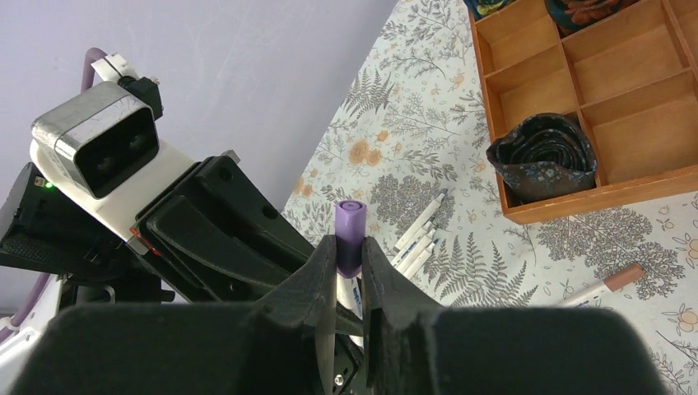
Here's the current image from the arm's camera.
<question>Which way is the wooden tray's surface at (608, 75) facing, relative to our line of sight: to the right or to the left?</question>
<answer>left</answer>
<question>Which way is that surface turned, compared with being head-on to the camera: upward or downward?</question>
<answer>up</answer>
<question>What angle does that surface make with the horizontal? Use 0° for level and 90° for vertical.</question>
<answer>1°</answer>
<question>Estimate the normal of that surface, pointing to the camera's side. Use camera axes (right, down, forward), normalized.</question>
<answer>x=-0.69, y=-0.26, z=-0.68</answer>
